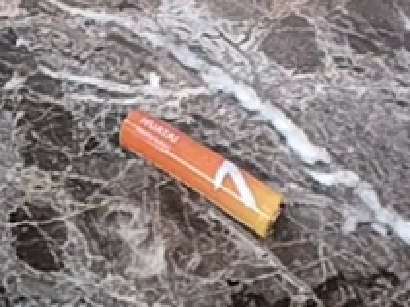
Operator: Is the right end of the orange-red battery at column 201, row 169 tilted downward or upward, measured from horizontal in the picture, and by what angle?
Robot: Down by 32 degrees.
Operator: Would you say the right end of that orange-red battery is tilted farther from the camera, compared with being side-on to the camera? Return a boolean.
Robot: False
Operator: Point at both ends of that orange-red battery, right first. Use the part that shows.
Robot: column 276, row 218 and column 124, row 123
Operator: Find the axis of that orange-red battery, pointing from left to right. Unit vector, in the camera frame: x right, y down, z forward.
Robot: x=0.83, y=0.46, z=-0.31
